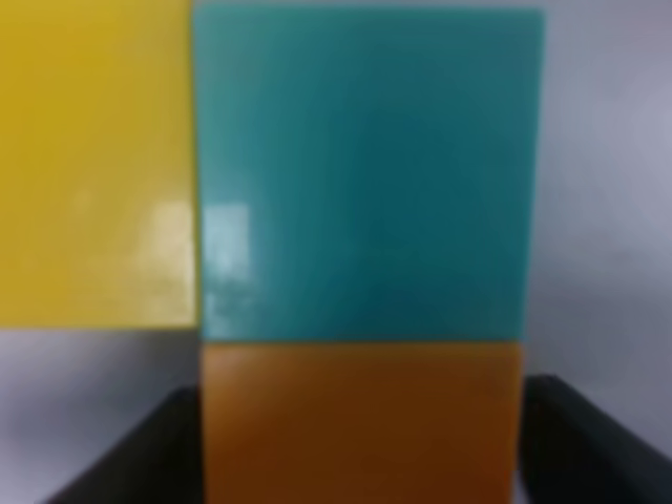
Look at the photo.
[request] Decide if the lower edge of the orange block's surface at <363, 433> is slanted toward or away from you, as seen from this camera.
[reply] away
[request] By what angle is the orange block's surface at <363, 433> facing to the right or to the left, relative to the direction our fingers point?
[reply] 2° left
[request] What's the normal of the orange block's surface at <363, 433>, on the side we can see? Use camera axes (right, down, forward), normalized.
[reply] x=-0.01, y=0.19, z=-0.98
